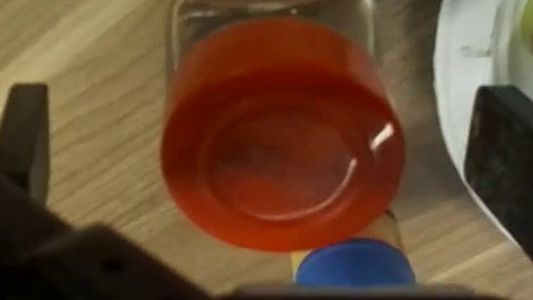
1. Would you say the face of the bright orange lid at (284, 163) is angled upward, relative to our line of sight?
No.
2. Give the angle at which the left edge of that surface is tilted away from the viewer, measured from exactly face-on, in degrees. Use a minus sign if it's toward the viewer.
-6
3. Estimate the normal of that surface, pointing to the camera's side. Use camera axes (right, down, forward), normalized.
(0.07, 0.60, -0.80)
